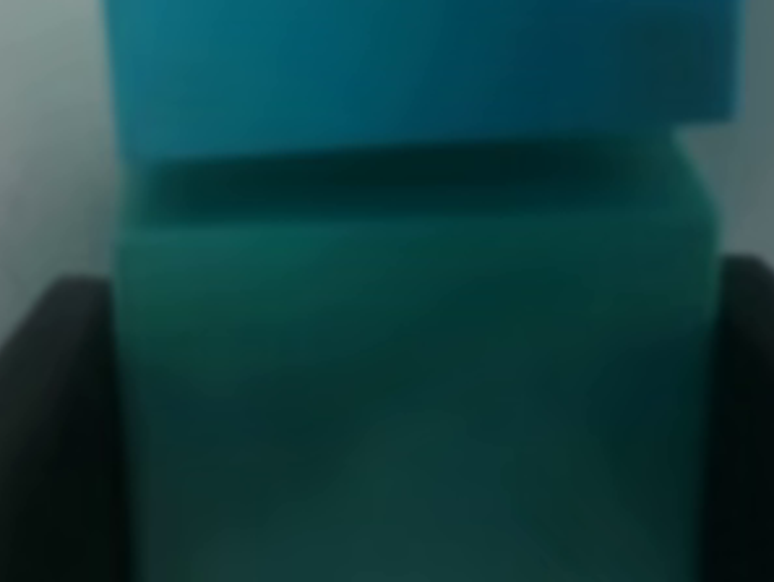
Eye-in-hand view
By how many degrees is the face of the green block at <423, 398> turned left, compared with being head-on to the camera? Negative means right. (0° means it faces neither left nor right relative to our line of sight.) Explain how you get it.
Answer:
Normal (right, down, forward): (0.07, 0.47, -0.88)
Result: -6
